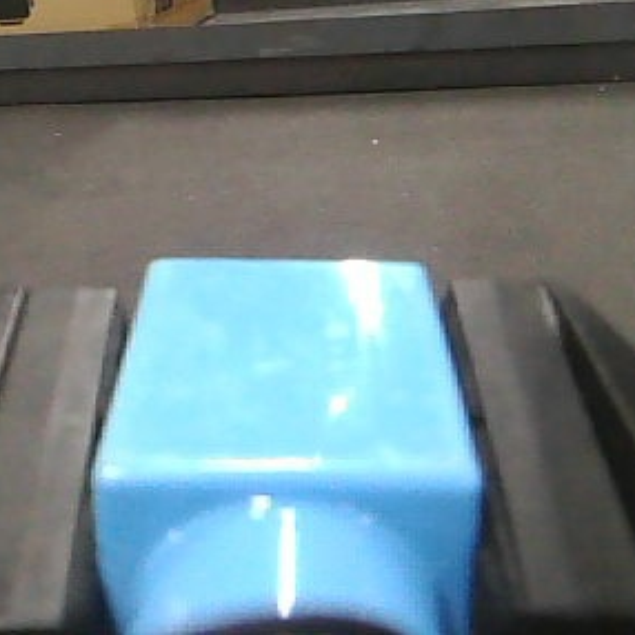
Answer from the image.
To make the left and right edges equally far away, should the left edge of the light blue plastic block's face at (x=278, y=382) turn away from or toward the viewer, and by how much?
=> 0°.
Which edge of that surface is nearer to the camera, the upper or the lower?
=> The lower edge.
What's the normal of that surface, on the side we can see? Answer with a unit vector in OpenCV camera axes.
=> [0.01, -0.83, -0.55]
